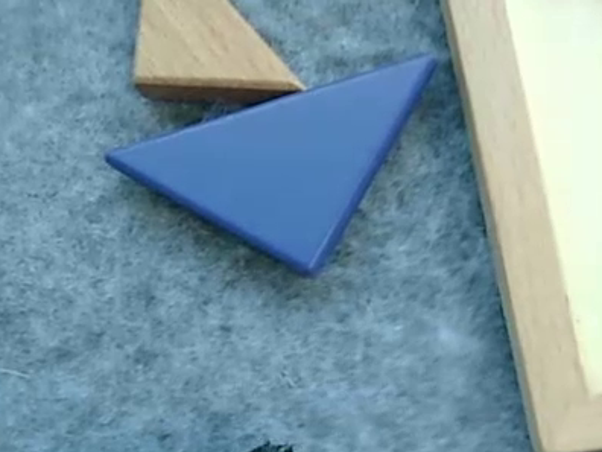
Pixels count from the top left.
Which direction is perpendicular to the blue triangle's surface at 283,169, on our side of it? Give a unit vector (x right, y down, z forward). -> [-0.10, -0.26, -0.96]
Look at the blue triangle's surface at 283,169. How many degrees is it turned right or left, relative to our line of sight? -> 8 deg left
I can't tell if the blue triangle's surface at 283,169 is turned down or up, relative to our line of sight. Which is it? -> Up
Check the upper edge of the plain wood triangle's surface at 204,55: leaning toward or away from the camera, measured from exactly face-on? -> Away
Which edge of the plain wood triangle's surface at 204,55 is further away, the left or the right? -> Left
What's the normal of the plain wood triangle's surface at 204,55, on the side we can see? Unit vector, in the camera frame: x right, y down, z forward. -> [-0.08, -0.26, -0.96]
